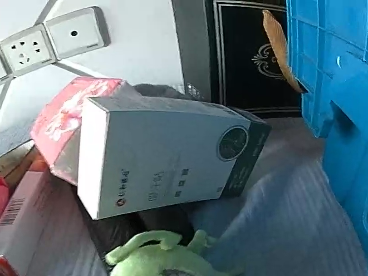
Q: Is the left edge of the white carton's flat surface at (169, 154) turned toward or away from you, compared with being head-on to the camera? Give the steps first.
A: Normal (right, down, forward): x=0.56, y=0.41, z=-0.72
Result: toward me
